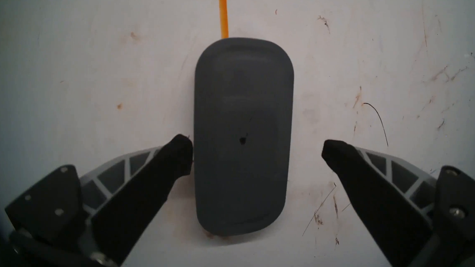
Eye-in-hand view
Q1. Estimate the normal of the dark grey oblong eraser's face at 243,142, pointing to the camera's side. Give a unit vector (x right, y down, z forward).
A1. [0.21, 0.32, -0.92]

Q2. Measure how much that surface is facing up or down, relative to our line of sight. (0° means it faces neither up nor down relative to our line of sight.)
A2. Down by 22°

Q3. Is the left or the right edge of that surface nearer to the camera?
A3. The left edge

